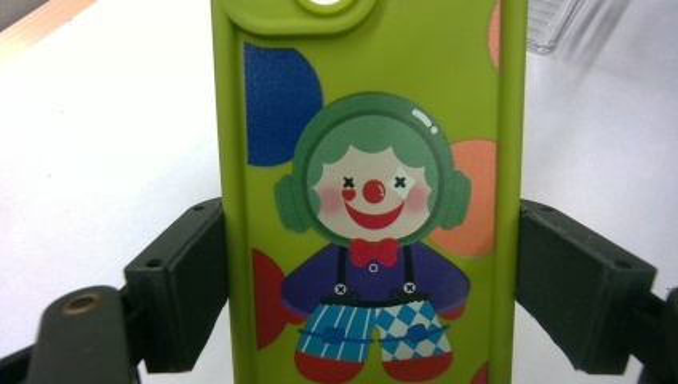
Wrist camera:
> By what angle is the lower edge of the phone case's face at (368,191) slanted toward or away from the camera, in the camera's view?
7° away from the camera.
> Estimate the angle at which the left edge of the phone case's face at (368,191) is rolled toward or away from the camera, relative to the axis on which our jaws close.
1° toward the camera.
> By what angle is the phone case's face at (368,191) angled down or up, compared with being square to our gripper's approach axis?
10° up.
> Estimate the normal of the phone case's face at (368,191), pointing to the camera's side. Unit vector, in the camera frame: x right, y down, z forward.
x=0.01, y=0.12, z=-0.99
